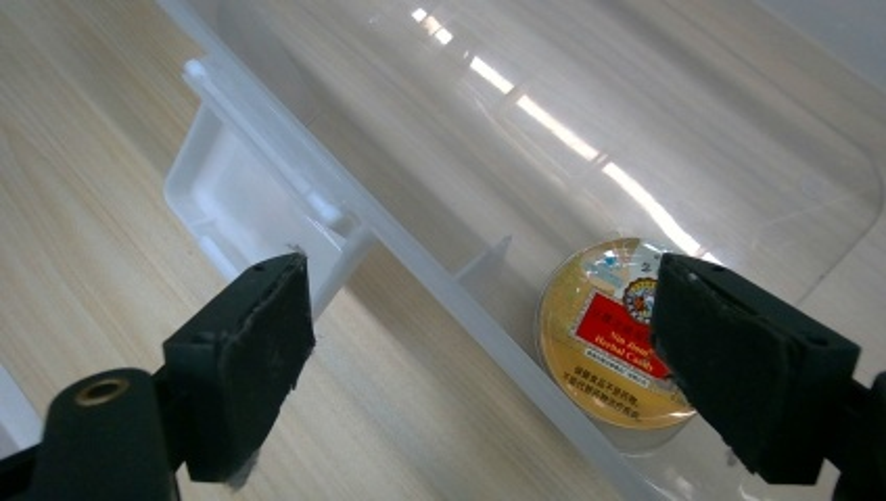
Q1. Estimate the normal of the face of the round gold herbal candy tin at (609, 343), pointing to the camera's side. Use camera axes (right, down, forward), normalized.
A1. x=-0.09, y=-0.21, z=-0.97

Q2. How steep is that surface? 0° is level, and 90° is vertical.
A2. 1 degree

